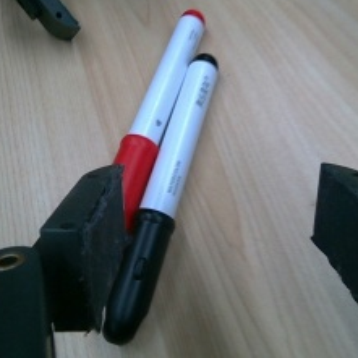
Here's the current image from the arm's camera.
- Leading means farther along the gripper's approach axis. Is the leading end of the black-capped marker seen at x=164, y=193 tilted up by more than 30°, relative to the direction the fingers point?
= Yes.
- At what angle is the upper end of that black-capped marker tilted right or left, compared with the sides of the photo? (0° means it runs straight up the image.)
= 17° right.
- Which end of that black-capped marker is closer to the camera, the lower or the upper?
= Lower.
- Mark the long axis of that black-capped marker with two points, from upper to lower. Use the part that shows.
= x=207, y=54 and x=118, y=344
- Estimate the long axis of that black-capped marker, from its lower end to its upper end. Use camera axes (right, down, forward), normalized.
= x=0.25, y=-0.87, z=0.42
